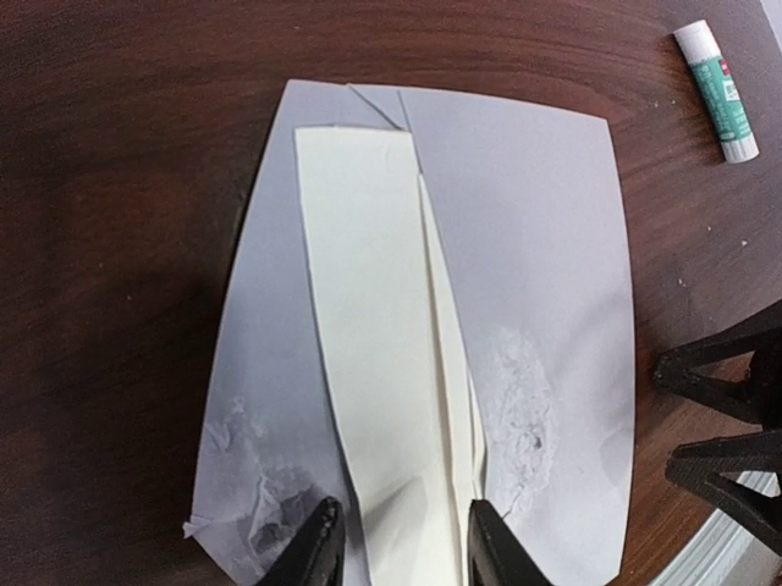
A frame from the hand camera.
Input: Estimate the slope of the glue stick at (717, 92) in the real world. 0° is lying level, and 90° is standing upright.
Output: 1°
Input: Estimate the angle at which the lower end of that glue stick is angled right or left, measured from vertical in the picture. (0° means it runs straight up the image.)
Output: Right by 21°
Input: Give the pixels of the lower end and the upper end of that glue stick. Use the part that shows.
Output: (741, 162) and (688, 24)
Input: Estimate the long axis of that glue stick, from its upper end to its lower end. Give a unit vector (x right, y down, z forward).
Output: (0.46, 0.86, 0.20)
